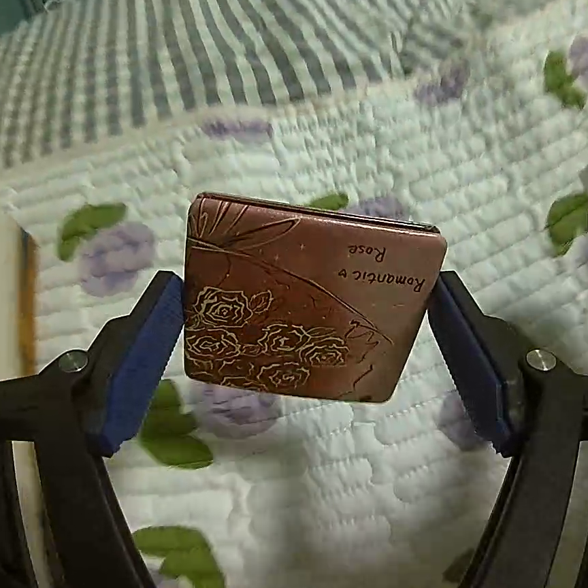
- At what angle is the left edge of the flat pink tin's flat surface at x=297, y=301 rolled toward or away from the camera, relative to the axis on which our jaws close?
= Away from the camera by 2°
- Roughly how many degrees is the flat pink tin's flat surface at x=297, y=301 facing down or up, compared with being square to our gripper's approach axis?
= Up by 2°
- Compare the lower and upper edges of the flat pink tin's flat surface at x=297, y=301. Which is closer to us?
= The upper edge
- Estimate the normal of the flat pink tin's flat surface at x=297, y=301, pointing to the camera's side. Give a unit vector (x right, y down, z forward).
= [-0.04, 0.50, -0.87]
